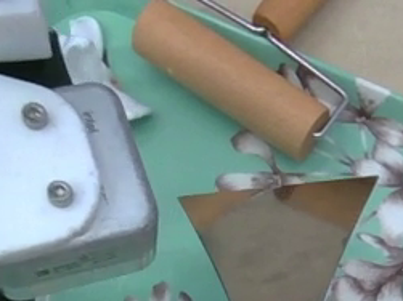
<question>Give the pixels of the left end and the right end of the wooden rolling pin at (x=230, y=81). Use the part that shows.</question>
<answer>(x=135, y=24) and (x=319, y=134)</answer>
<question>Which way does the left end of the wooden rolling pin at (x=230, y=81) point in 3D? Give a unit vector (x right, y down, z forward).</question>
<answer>(-0.80, -0.46, 0.37)</answer>
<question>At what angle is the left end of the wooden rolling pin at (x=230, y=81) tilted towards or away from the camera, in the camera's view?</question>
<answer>23° away</answer>
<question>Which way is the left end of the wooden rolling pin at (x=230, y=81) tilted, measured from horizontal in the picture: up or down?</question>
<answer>up</answer>
